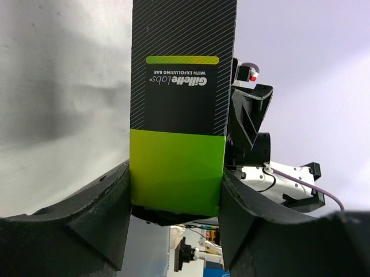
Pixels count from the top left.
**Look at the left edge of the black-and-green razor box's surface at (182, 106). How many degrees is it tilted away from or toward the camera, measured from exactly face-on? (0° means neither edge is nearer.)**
Away by 10°.

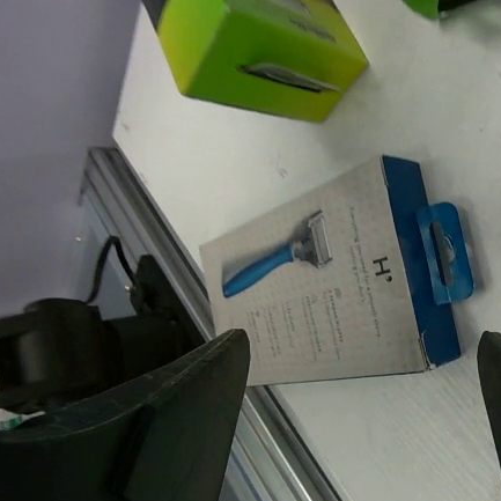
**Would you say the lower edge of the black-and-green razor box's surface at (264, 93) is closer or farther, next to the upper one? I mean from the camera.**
Farther.

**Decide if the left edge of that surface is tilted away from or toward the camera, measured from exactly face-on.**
Toward.

